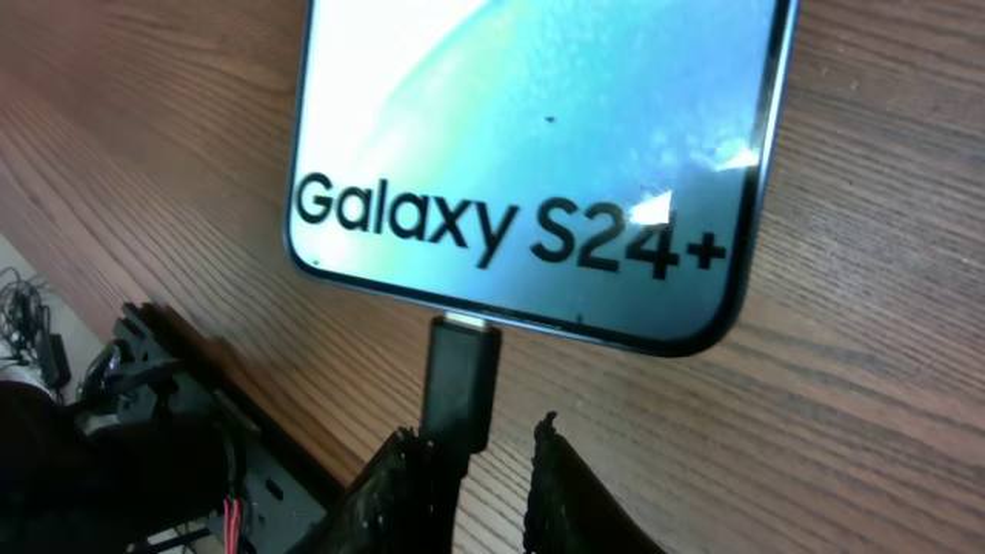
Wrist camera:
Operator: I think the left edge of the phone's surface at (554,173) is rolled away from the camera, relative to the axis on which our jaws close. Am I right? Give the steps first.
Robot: Normal (right, down, forward): [-0.32, 0.01, -0.95]
Line between the fingertips: [1.00, 0.01, 0.00]
Result: Yes.
